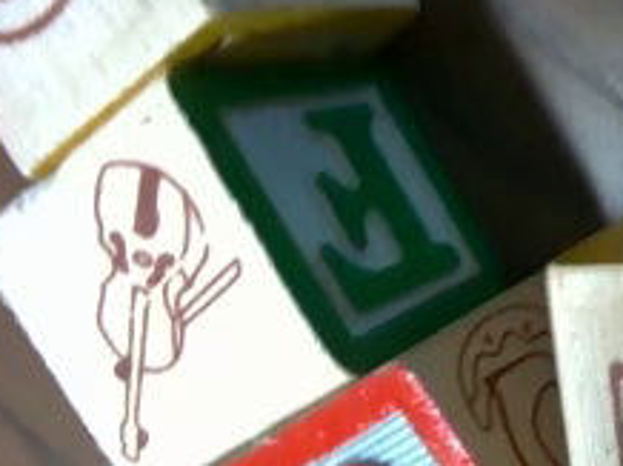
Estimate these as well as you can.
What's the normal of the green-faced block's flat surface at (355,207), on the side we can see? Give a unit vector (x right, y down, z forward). (0.49, -0.42, -0.76)
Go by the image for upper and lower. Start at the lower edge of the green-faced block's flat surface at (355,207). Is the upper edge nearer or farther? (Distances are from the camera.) farther
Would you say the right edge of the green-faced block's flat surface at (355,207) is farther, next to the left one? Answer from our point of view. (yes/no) yes
